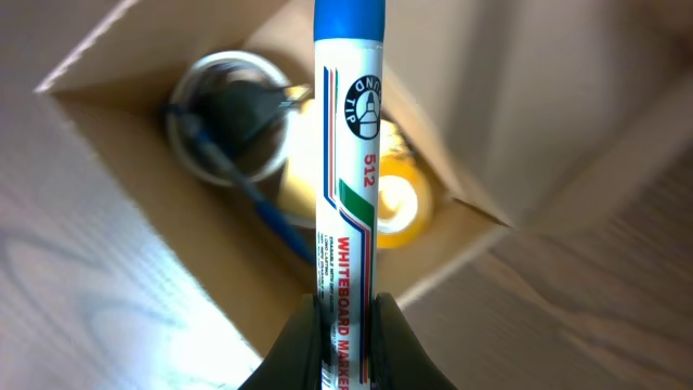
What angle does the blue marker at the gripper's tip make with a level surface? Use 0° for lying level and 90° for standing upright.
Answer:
9°.
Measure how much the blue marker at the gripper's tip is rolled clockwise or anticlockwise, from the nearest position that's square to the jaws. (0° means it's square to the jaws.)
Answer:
0°.
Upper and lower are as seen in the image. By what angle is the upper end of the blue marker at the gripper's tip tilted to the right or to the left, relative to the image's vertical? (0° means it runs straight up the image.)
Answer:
0°.
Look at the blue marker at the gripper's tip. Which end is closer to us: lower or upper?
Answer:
Upper.
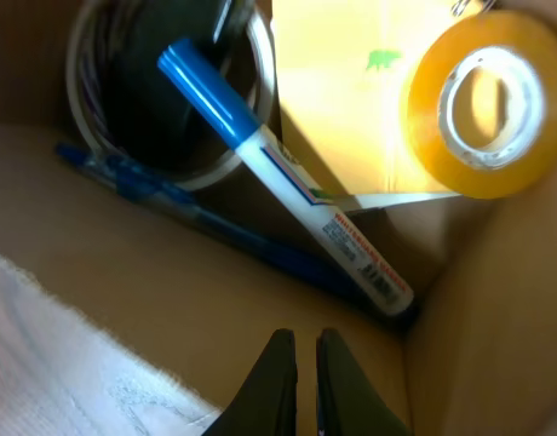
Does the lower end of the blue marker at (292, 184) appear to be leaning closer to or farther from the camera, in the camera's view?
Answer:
Farther.
